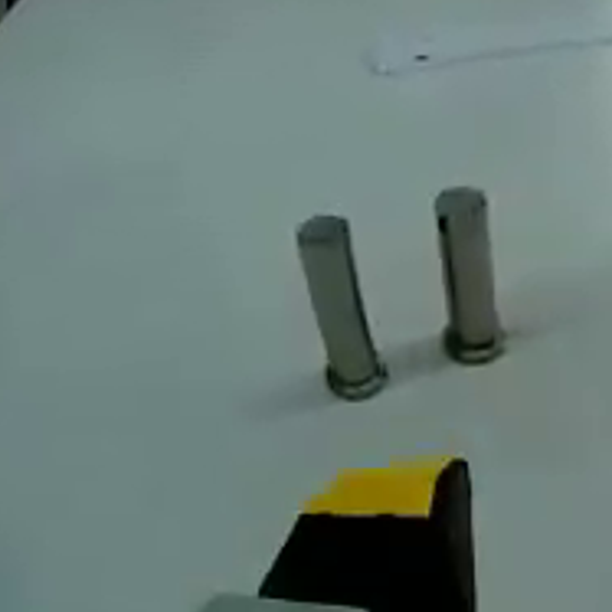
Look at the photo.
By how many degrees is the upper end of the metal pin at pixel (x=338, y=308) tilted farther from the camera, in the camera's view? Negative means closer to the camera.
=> -40
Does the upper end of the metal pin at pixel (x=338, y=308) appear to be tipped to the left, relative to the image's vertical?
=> yes
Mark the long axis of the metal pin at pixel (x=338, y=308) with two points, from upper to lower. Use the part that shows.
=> (x=320, y=216) and (x=363, y=398)
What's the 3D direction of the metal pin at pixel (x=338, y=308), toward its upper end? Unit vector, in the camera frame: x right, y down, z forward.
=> [-0.20, -0.76, -0.62]
